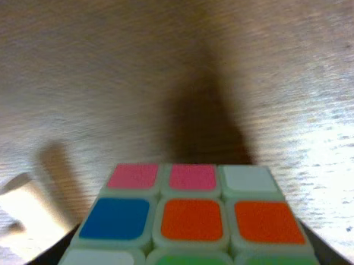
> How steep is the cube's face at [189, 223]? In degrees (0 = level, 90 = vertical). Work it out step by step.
Normal (right, down, forward): (0.00, -0.89, -0.46)
Up: (-0.17, 0.47, -0.87)
Result: 89 degrees
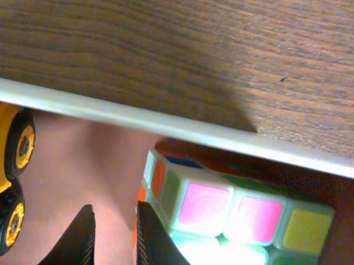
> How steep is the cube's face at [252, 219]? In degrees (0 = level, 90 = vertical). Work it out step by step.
Normal (right, down, forward): (0.30, 0.11, -0.95)
Up: (0.24, 0.13, -0.96)
Result: 4 degrees
